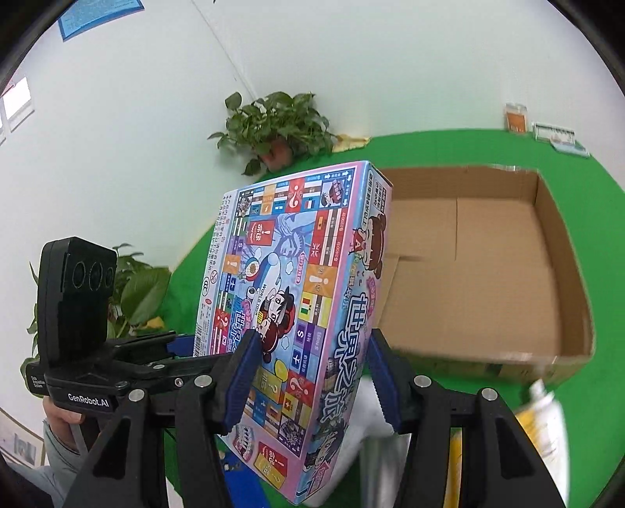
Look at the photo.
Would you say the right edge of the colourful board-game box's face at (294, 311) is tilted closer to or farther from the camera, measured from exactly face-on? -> Closer to the camera.
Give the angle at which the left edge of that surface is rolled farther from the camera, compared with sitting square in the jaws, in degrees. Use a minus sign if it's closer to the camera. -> 39
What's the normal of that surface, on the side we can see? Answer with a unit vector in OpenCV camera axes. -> (-0.63, -0.20, -0.75)
